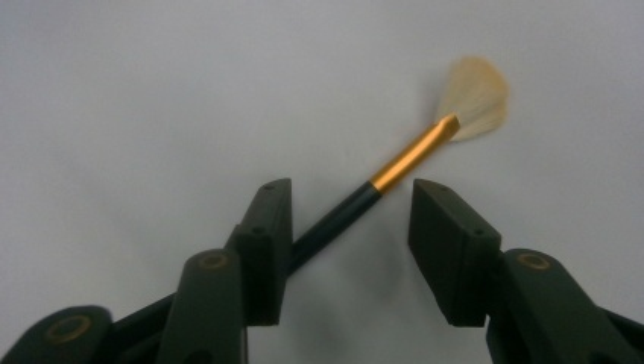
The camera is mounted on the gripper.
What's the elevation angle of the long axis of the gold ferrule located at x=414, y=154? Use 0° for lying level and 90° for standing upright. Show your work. Ends: right x=457, y=118; left x=375, y=187
Axis, left to right (right, down, forward): (0.76, -0.65, -0.01)
Up: (-0.03, -0.05, -1.00)
Result: 1°.
